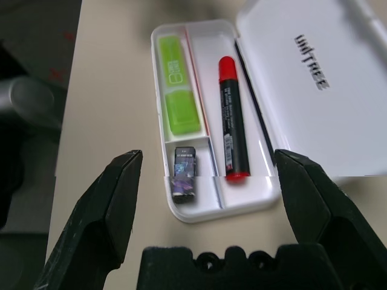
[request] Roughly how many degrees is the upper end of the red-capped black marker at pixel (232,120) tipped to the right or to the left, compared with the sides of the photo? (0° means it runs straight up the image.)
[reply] left by 6 deg
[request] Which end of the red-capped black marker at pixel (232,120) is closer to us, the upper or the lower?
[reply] lower
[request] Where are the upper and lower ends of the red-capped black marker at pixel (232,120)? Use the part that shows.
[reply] (226,56) and (238,182)
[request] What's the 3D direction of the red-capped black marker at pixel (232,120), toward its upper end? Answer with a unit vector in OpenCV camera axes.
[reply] x=-0.01, y=-0.90, z=0.44
